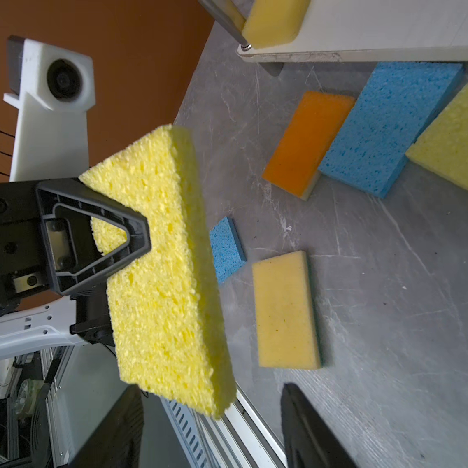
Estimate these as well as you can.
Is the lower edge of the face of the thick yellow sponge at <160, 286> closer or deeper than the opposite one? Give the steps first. Normal (right, down, forward): x=-0.55, y=0.18, z=-0.82
Result: deeper
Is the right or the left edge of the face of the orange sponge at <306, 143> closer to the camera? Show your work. Normal (right, down, forward): x=-0.65, y=-0.21, z=-0.73
Result: right
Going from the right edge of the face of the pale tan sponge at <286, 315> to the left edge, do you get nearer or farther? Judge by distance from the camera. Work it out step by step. Normal (right, down, forward): x=-0.64, y=-0.24, z=-0.73
Result: farther
